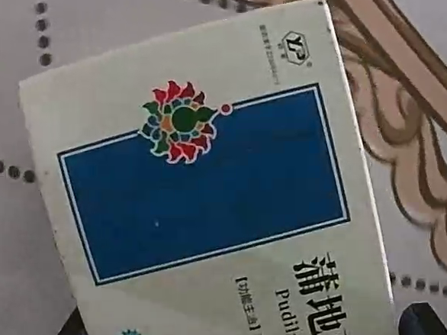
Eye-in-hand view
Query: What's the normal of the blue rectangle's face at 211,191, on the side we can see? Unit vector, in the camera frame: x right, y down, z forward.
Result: (0.00, 0.10, -1.00)
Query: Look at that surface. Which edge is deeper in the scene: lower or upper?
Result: lower
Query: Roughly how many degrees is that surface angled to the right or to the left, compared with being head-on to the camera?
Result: 1° left
